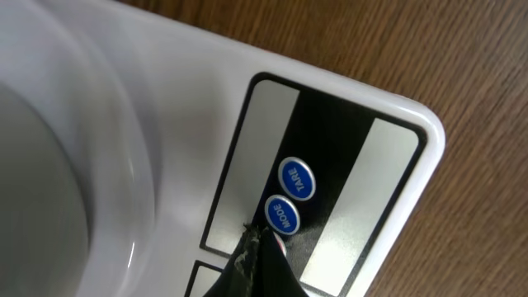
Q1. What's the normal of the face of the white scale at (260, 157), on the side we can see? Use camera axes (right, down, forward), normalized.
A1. [-0.18, 0.22, -0.96]

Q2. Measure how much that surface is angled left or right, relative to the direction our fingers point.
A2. Left by 10°

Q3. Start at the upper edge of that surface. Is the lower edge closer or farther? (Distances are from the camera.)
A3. Farther

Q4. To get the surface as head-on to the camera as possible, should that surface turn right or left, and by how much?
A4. Turn it right by 11°

